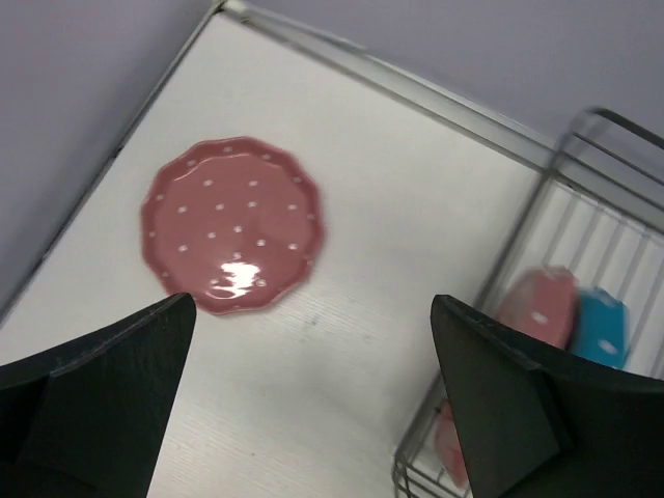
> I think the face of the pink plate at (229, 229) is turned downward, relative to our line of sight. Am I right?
No
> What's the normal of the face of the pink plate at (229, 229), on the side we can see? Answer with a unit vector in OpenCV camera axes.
x=0.07, y=-0.22, z=-0.97
